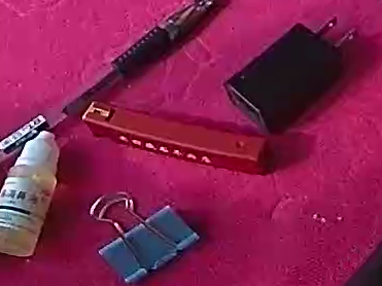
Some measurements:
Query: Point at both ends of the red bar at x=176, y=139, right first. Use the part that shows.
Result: x=270, y=158 and x=83, y=114
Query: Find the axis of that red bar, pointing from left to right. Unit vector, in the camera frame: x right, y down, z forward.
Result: (0.90, 0.26, -0.34)
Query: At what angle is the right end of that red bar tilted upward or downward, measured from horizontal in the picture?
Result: down by 13 deg
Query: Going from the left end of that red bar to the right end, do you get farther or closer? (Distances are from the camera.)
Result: closer
